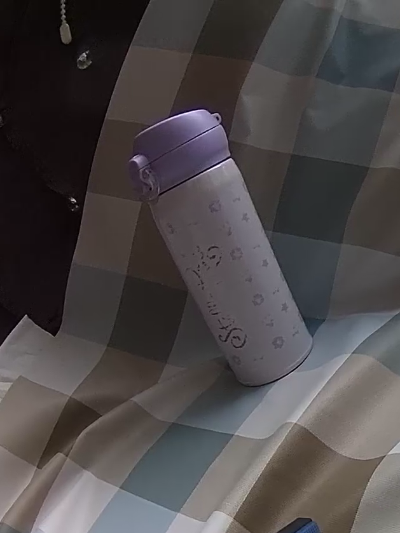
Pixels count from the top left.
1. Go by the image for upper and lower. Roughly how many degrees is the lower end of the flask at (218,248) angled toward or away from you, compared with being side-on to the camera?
away from me by 12 deg
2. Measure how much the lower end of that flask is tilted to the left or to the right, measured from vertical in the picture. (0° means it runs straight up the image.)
to the right by 25 deg
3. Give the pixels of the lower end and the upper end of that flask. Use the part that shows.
(283,377) and (163,118)
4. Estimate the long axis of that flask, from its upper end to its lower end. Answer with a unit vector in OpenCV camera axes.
x=0.47, y=0.86, z=0.20
